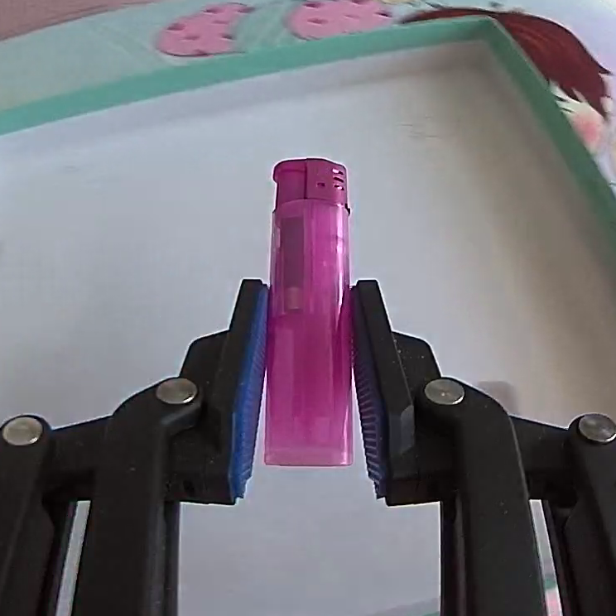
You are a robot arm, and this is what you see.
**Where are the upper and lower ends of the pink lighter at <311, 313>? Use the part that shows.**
<312, 158> and <308, 466>

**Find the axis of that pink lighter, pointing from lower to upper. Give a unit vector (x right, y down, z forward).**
x=0.01, y=-0.96, z=0.27

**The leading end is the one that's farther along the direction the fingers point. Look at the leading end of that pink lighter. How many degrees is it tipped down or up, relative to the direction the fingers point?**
Up by 43 deg.

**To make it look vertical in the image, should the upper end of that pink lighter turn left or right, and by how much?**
Turn it left by 1 deg.

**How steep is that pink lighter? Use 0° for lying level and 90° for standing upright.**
9 deg.

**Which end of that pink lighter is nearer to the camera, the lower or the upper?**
Lower.

